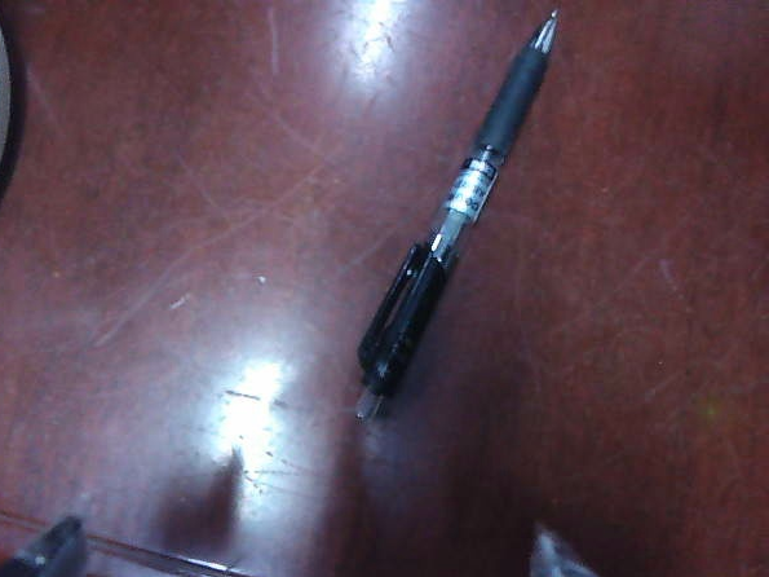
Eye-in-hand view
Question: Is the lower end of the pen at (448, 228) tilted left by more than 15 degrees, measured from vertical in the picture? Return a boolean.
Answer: true

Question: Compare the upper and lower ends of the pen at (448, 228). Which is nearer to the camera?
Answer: the lower end

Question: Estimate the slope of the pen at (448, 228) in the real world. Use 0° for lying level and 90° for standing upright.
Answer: 1 degree

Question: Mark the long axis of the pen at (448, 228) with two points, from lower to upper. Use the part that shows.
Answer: (353, 414) and (558, 12)

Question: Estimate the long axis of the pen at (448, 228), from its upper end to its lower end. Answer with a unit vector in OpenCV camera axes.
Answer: [-0.45, 0.88, -0.17]

